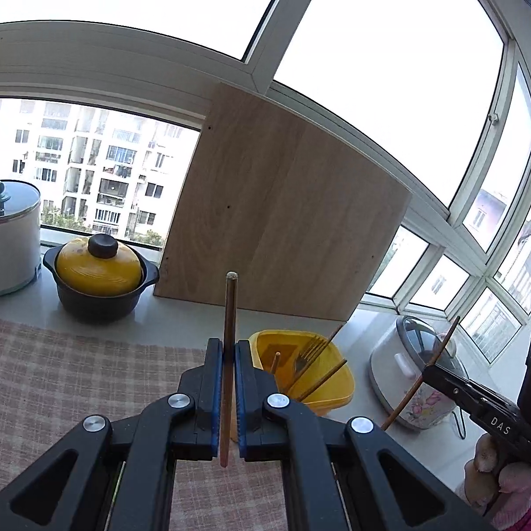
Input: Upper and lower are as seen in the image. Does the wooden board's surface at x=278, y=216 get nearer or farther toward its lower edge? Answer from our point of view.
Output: Farther
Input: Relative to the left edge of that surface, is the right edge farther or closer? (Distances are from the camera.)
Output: Farther
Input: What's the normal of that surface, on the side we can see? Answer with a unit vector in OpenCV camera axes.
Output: x=0.37, y=0.46, z=-0.80
